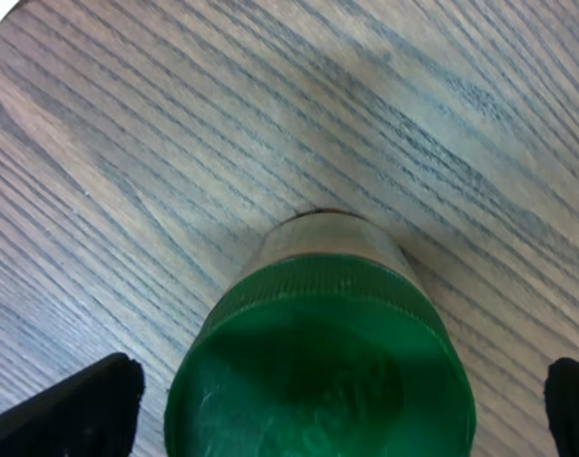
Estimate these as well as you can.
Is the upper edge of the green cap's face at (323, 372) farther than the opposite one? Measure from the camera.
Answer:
no
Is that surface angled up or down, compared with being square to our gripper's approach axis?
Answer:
up
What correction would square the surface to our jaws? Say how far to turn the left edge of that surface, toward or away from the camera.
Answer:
turn it away from the camera by 5 degrees
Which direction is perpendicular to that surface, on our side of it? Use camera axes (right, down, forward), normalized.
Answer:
(-0.07, 0.10, -0.99)
